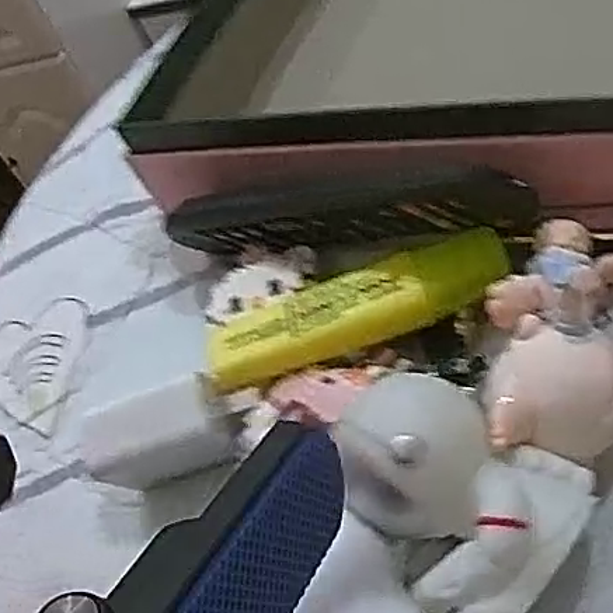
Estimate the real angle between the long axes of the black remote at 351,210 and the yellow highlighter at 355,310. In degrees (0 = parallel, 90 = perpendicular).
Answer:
31°
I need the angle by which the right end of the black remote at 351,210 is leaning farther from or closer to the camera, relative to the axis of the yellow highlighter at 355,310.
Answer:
closer by 28°
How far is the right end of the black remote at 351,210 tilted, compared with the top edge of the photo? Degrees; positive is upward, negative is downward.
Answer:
5
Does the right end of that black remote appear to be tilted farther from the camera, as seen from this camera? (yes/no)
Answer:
no
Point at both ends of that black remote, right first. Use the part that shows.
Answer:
538,193 and 166,227
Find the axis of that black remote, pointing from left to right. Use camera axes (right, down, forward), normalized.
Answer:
(0.79, -0.03, -0.61)
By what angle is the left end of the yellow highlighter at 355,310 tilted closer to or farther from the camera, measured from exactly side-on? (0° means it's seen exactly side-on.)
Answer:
farther by 9°
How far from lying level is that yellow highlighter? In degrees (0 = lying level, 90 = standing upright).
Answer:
4°
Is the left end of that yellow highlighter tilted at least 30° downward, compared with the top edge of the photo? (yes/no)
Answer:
no
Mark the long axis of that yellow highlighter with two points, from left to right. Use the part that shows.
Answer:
202,369 and 509,252
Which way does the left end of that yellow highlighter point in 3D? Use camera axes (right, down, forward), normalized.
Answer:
(-0.92, 0.35, 0.19)
